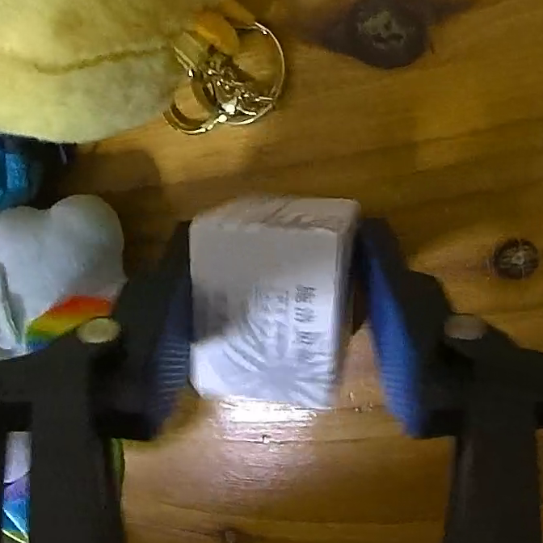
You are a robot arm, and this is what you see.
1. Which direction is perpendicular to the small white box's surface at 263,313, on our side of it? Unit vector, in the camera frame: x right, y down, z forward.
(-0.26, 0.25, -0.93)
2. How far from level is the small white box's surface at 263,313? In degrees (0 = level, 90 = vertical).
5 deg.
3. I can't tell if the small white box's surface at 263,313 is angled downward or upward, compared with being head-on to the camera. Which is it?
Down.
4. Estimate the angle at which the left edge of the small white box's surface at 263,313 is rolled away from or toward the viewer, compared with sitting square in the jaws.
Away by 14 deg.
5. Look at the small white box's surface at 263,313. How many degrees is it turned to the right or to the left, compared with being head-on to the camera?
Left by 17 deg.
